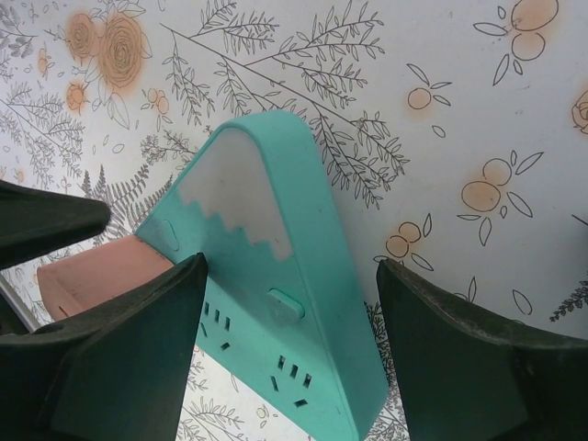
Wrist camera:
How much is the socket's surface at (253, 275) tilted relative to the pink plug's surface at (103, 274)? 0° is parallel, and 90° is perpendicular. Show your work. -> Normal (right, down, forward): x=-0.54, y=0.32, z=-0.78
Other normal: x=0.23, y=-0.83, z=-0.50
Result: 90°
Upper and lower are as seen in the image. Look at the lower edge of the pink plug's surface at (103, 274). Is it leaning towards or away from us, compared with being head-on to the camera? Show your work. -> Normal (right, down, forward): x=0.23, y=-0.83, z=-0.50
Result: towards us
